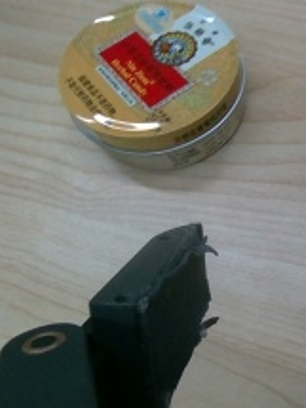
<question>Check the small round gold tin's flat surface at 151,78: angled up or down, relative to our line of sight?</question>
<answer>up</answer>
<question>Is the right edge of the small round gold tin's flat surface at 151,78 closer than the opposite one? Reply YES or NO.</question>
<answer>YES</answer>
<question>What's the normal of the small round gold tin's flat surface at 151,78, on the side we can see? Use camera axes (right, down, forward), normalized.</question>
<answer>[-0.32, -0.43, -0.84]</answer>
